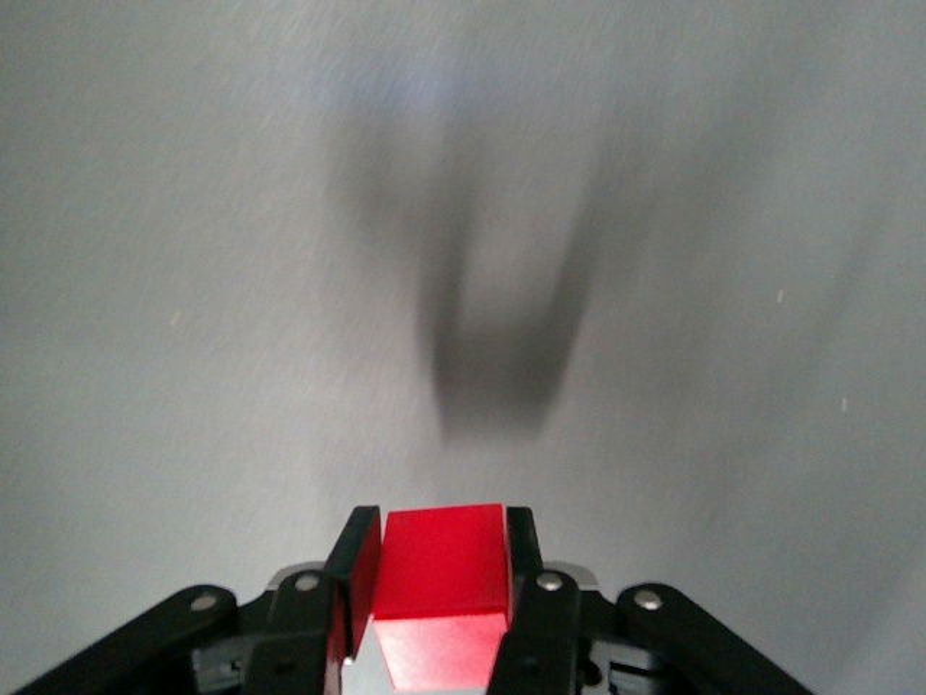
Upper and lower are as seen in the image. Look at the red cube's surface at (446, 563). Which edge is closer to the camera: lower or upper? lower
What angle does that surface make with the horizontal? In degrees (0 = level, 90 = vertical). 84 degrees
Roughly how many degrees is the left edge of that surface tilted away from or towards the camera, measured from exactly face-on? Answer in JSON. {"direction": "away", "degrees": 5}
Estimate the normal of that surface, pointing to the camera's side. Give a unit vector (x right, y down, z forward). (-0.05, -0.85, -0.53)
